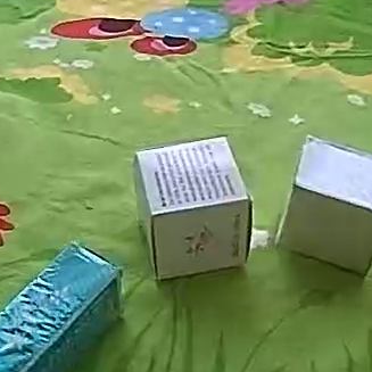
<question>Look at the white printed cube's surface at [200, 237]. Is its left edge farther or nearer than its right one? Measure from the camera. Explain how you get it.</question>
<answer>Normal (right, down, forward): x=0.20, y=0.65, z=-0.73
Result: nearer</answer>
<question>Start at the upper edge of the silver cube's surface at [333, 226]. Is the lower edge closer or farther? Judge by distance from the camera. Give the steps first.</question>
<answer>Normal (right, down, forward): x=-0.32, y=0.66, z=-0.68
Result: farther</answer>
